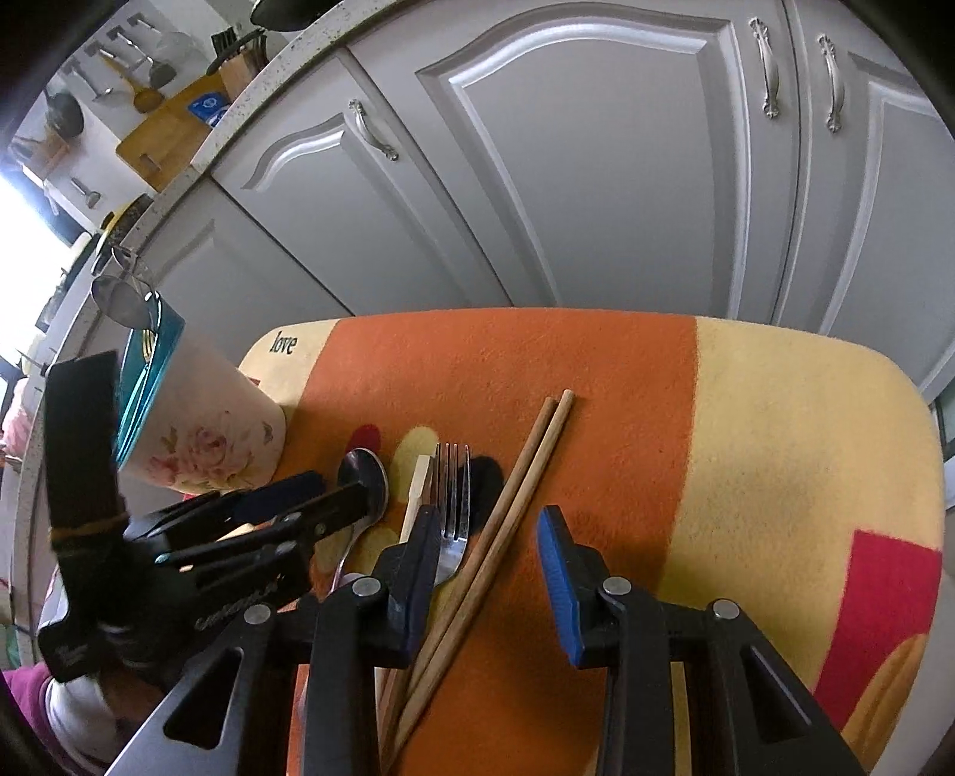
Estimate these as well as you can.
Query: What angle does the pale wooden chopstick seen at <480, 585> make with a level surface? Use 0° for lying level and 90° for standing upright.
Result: 0 degrees
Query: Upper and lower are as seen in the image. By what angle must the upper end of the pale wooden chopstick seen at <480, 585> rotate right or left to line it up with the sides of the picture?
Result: Turn it left by 27 degrees
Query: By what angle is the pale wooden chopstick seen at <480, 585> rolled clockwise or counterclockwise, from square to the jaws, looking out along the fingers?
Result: Clockwise by 29 degrees
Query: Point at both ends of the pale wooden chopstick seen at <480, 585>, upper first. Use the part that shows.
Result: <570, 390> and <376, 767>
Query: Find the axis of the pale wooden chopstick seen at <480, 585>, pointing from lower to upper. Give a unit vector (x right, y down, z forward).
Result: [0.44, -0.84, 0.31]
